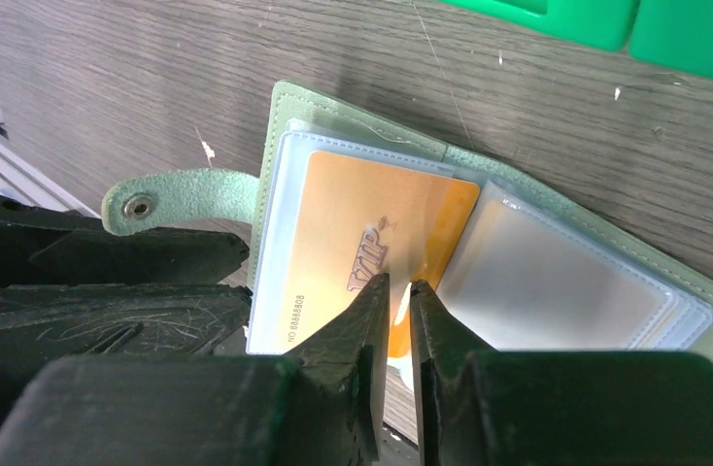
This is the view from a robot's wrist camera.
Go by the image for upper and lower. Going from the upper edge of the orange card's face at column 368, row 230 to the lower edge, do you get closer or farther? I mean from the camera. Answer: Farther
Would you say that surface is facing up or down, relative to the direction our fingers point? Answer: Up
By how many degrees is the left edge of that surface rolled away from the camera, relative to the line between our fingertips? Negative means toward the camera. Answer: 0
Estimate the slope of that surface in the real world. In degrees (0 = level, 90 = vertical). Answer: 34°
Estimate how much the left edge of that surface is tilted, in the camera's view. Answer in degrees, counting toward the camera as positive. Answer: -5
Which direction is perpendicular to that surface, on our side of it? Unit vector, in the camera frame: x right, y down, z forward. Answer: x=-0.11, y=0.45, z=-0.89
